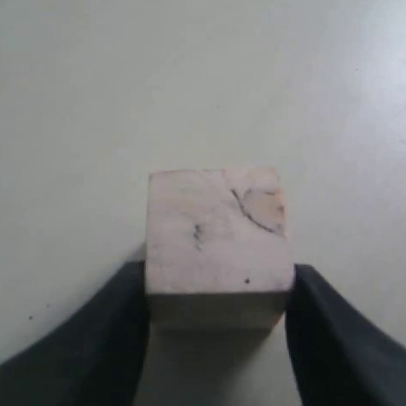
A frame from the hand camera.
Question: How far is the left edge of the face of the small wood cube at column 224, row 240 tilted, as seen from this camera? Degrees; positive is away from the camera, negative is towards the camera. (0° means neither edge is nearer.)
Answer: -3

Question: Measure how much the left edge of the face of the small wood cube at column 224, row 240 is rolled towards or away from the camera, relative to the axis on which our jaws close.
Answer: 2° towards the camera

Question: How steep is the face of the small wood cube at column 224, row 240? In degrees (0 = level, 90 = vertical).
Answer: 8°

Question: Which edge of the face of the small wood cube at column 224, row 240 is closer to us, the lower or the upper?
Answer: The lower edge

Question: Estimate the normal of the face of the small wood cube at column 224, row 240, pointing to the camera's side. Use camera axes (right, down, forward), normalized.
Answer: (0.00, -0.40, -0.92)

